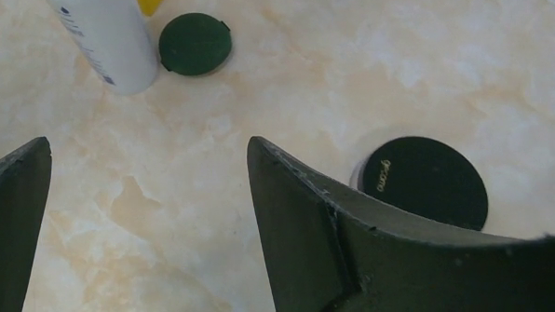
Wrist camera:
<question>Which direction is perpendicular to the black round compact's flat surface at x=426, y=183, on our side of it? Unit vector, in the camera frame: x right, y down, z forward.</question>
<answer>[0.10, -0.21, -0.97]</answer>
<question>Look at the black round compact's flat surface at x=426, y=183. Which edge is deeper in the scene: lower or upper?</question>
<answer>The upper edge.</answer>
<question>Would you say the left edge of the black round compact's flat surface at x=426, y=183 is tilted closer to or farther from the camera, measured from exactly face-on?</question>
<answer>Closer to the camera.</answer>
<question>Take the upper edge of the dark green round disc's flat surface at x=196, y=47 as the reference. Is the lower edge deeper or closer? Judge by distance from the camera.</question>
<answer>Closer.</answer>
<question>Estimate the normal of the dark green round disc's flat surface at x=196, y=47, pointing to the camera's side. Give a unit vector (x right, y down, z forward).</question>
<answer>[0.08, -0.23, -0.97]</answer>
